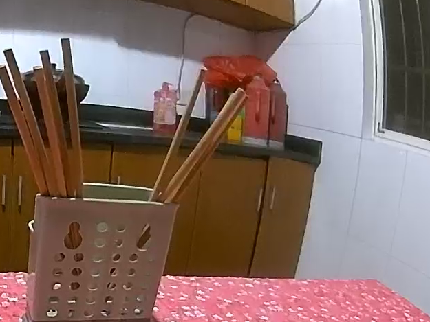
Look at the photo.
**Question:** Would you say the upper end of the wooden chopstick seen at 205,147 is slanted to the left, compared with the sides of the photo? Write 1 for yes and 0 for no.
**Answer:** 0

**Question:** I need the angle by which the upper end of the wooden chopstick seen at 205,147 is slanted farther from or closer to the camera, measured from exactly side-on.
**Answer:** farther from the camera by 1 deg

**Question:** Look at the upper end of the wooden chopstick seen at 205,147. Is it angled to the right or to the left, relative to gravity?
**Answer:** to the right

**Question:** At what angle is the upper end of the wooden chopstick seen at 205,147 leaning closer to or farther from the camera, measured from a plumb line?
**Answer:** farther from the camera by 4 deg

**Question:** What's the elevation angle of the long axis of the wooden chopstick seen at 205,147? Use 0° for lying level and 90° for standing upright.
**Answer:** 62 deg

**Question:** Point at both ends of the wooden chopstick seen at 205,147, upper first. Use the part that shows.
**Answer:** 243,90 and 164,203

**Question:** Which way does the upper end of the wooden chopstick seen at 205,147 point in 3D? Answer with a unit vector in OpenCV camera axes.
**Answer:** [0.61, -0.79, 0.01]

